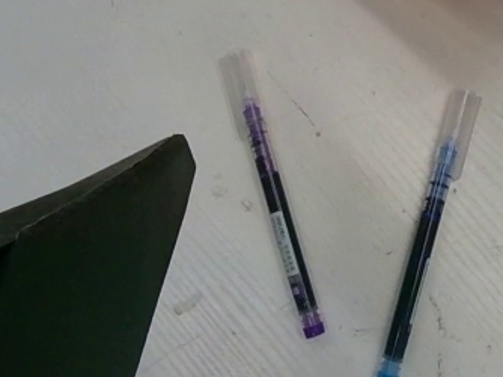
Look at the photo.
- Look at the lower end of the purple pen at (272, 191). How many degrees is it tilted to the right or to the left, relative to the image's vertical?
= Right by 17°
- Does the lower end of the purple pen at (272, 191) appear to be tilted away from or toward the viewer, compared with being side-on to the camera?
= Toward
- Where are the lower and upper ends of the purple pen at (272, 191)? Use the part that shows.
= (316, 336) and (232, 52)
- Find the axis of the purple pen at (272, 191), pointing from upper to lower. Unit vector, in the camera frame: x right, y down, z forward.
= (0.28, 0.94, -0.22)
